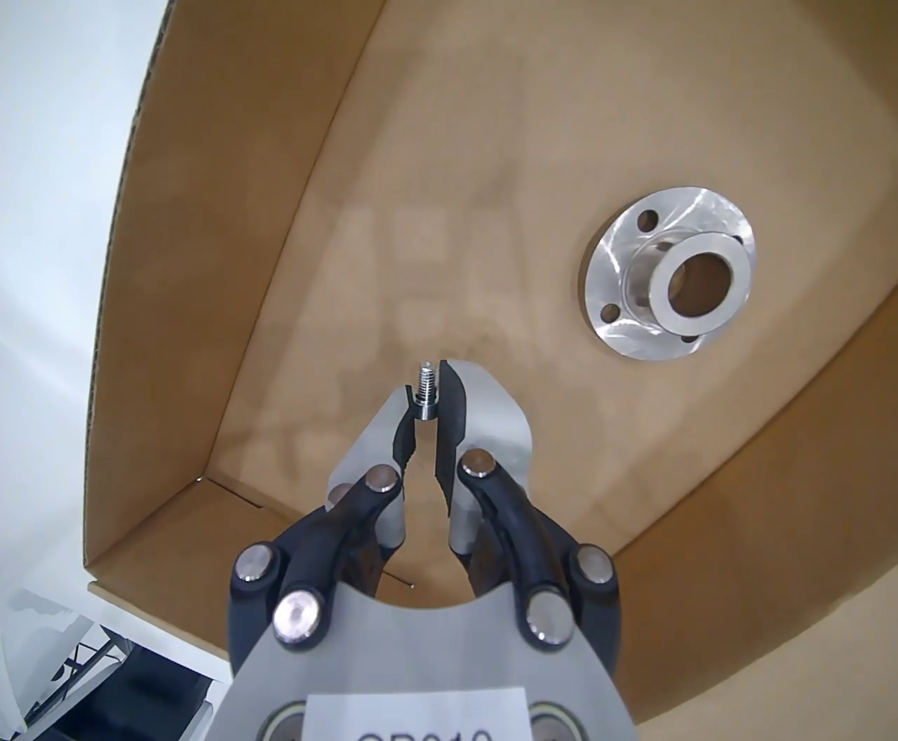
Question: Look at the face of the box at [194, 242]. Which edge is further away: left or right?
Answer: right

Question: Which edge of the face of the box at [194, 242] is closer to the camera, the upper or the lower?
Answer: upper

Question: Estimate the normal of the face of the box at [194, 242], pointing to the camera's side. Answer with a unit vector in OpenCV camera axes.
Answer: (0.84, 0.54, 0.08)

